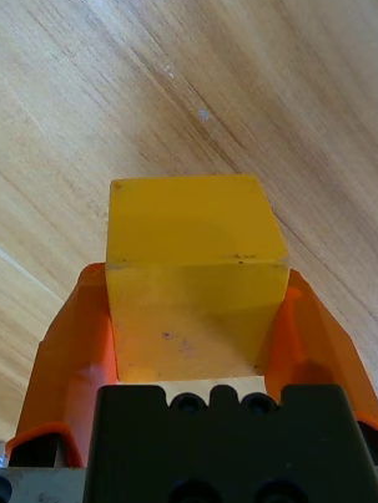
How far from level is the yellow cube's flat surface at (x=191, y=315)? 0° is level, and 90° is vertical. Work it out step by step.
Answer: Normal (right, down, forward): x=0.08, y=0.63, z=-0.77
Up: x=0.00, y=0.57, z=-0.82
Result: 6°
